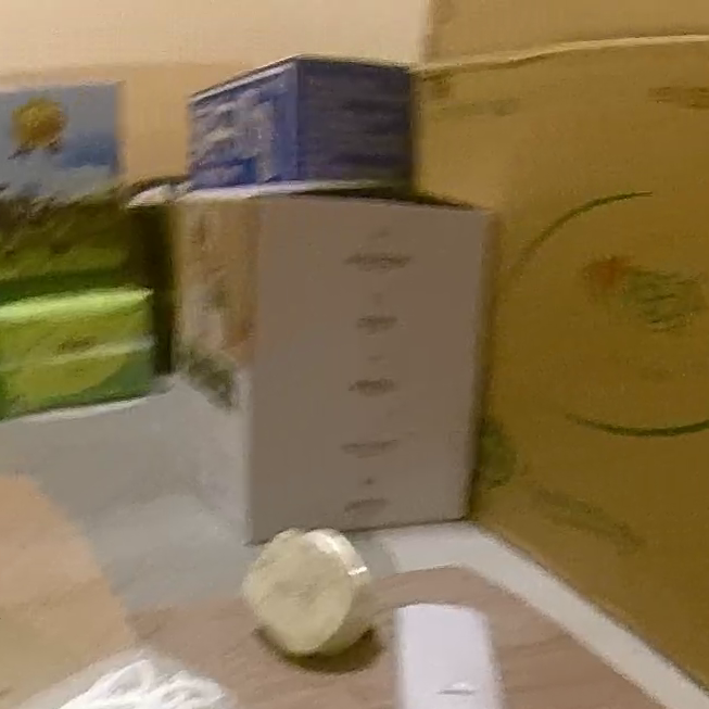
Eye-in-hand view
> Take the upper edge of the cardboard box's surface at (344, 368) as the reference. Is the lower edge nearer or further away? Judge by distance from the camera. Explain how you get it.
Normal (right, down, forward): x=0.42, y=0.18, z=-0.89
Result: Further away
